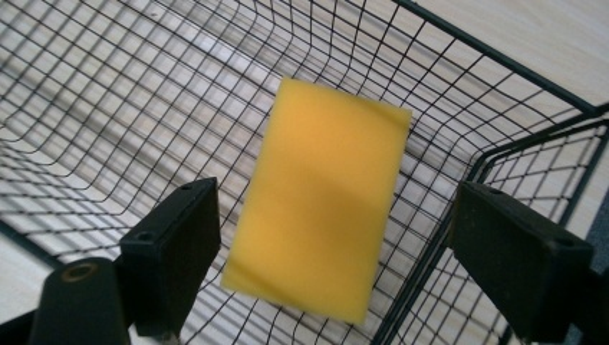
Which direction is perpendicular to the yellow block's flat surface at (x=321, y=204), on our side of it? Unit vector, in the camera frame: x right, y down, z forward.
x=0.01, y=-0.15, z=-0.99

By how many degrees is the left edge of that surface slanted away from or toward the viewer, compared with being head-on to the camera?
3° toward.

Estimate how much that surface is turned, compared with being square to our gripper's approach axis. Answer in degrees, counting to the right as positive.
0

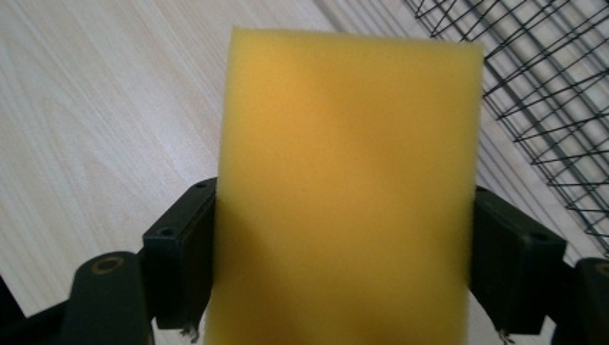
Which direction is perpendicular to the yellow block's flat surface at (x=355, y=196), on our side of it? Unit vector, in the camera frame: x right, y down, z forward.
x=0.00, y=0.01, z=-1.00

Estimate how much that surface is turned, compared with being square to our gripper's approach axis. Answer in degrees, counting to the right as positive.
0

